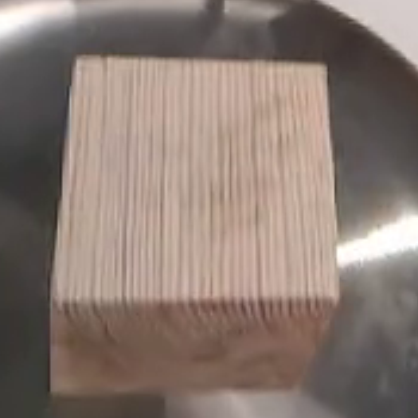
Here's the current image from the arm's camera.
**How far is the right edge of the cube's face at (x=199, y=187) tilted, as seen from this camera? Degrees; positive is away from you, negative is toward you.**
6

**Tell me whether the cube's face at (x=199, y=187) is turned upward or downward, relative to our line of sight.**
up

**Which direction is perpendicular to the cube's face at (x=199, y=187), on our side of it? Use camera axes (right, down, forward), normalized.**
[0.09, -0.45, -0.89]

